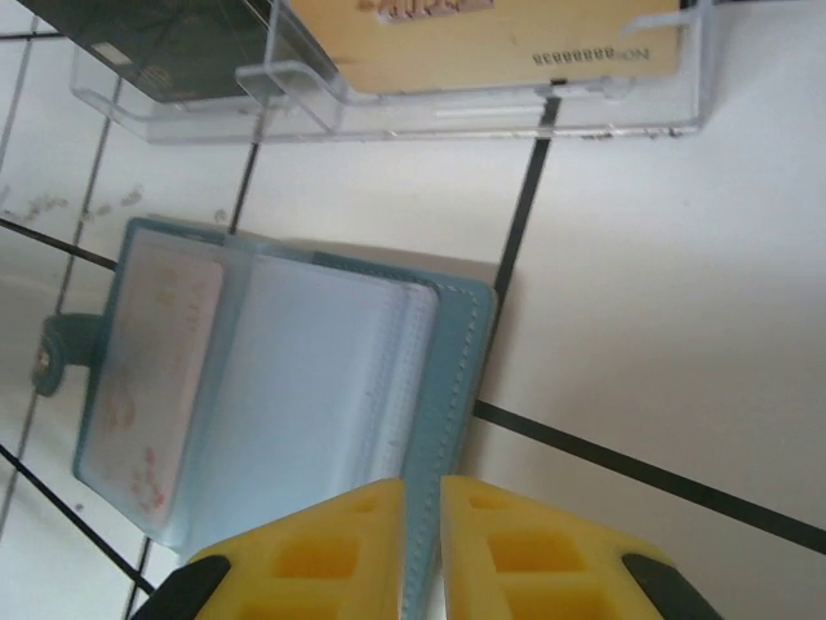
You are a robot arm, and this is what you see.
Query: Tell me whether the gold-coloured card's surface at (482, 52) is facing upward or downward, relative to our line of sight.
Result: Down.
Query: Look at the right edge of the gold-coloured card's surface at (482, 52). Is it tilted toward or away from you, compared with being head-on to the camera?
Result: Toward.
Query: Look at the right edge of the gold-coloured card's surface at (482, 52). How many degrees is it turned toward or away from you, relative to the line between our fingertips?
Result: 19° toward.
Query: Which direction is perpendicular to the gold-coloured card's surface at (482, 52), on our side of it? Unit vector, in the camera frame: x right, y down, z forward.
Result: x=-0.30, y=0.93, z=-0.22
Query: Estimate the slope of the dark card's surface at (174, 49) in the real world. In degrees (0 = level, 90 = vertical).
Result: 80°.
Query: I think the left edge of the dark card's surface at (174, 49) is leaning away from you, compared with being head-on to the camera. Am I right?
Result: Yep.
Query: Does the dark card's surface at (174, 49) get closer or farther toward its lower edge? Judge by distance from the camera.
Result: Farther.
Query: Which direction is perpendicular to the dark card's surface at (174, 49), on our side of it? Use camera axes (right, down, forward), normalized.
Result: x=-0.27, y=0.95, z=-0.18
